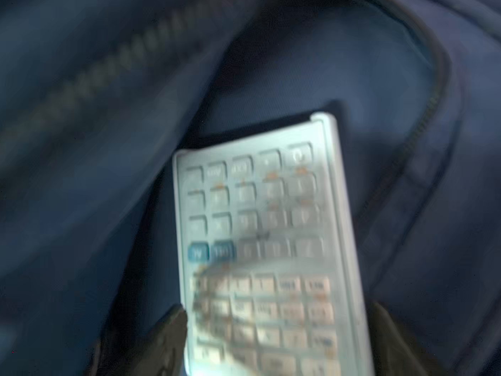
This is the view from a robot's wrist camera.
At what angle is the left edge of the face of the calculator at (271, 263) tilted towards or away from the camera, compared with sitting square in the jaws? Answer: 20 degrees away.
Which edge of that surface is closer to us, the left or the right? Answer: Right.
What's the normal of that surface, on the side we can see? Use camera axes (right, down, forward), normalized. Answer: [-0.42, 0.02, -0.91]
